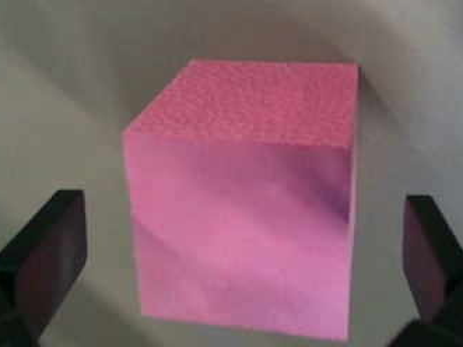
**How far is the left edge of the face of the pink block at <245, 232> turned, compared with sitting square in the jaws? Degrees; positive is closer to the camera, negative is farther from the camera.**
-10

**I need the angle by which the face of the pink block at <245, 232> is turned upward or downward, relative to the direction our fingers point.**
8° down

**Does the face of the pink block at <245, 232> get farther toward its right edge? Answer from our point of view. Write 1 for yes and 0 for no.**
0

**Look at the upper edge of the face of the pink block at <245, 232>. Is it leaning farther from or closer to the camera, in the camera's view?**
closer

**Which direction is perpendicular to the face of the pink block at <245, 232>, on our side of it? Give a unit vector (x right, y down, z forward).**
x=-0.25, y=0.48, z=-0.84

